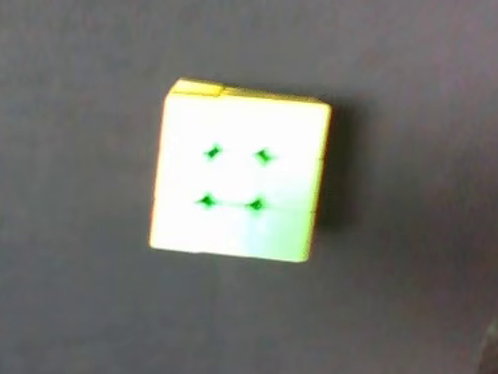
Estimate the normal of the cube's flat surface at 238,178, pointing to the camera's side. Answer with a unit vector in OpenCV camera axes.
(0.05, 0.23, -0.97)
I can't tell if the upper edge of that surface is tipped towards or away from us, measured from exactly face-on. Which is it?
towards us
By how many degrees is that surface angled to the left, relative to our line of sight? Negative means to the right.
-2
